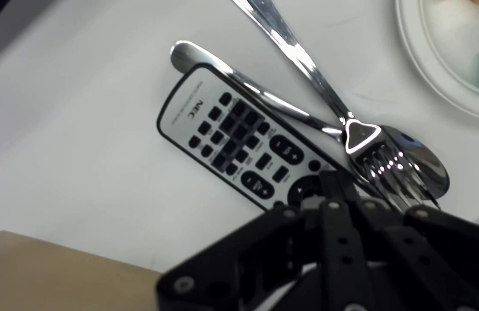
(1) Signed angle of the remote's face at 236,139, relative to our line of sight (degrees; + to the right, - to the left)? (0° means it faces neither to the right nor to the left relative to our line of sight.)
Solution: -2
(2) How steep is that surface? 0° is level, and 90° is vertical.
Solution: 8 degrees
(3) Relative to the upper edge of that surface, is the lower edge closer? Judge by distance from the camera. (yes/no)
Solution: no
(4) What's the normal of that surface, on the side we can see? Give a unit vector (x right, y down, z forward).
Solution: (-0.02, 0.32, -0.95)
